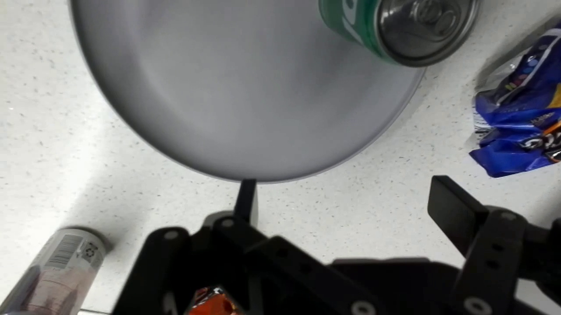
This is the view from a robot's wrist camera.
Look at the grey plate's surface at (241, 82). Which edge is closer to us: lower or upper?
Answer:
Upper.
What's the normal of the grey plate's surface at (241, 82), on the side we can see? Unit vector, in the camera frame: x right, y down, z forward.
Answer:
(0.09, 0.50, -0.86)
